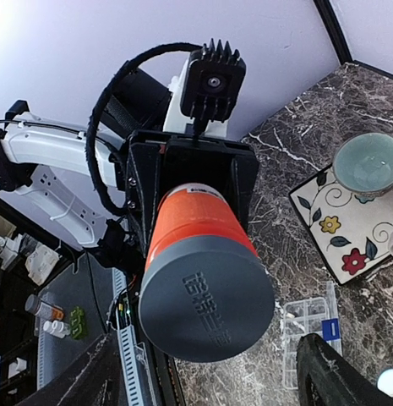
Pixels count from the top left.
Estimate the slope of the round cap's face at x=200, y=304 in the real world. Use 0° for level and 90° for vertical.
63°
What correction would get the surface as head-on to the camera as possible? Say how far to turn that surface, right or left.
Turn it 4° left
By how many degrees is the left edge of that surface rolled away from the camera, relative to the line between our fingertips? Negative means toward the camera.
-5
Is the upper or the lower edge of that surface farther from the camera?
Lower
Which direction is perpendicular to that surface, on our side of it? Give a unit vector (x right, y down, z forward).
x=0.04, y=0.22, z=-0.98
